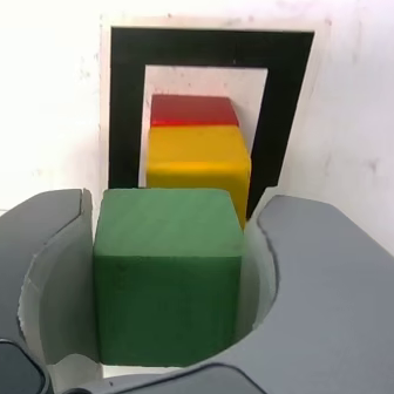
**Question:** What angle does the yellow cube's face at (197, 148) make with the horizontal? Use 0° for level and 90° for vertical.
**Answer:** 89°

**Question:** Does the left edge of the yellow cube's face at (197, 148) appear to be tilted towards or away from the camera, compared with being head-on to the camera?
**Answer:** Towards the camera

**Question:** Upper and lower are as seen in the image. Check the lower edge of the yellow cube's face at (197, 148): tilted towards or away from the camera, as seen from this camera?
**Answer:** Towards the camera

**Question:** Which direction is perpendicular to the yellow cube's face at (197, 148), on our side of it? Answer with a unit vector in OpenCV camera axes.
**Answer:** x=0.09, y=-0.86, z=-0.50

